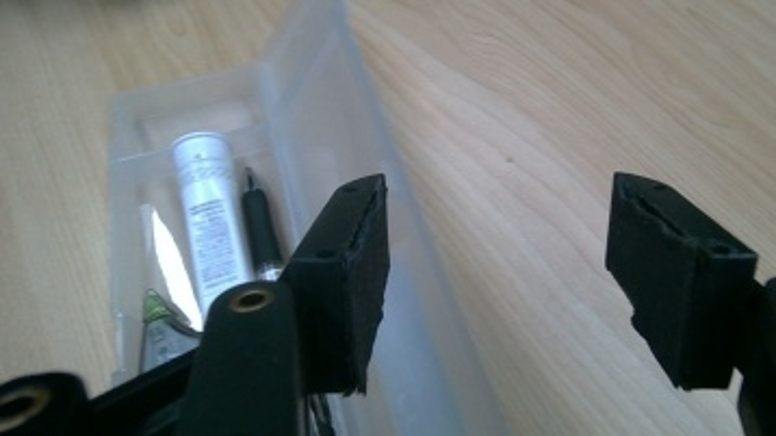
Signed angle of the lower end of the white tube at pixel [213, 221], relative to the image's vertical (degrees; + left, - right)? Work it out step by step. Ends: lower [228, 309]; upper [198, 132]
Result: -10
